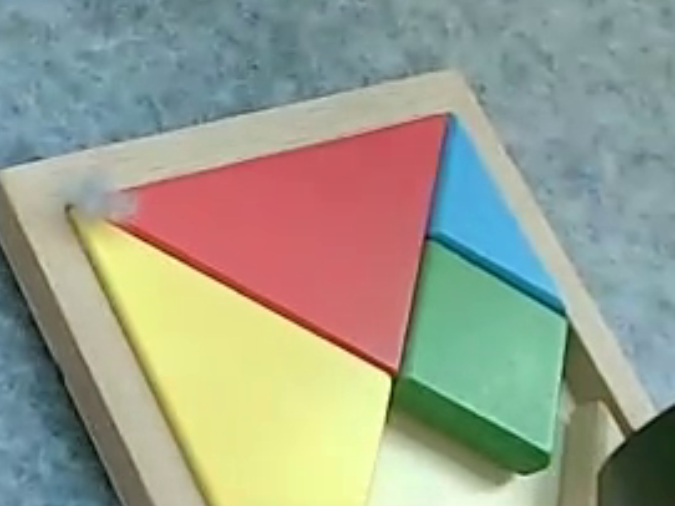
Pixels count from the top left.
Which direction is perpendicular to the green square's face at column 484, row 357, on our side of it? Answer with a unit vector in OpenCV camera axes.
x=0.61, y=-0.49, z=-0.62
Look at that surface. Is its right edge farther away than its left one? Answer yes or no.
yes
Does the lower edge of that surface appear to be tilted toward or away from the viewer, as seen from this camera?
toward
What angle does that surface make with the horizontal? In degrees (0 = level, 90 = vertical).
3 degrees
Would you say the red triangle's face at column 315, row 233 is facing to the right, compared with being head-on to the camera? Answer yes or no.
yes
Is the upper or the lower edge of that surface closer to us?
lower
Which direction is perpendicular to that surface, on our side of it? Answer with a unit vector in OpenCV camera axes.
x=0.57, y=-0.52, z=-0.63
